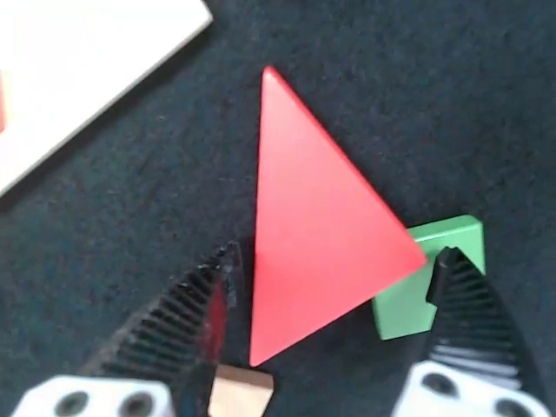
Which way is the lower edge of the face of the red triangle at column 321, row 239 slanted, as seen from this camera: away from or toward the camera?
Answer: Away
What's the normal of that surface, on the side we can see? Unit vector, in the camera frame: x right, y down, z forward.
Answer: (0.02, 0.38, -0.92)
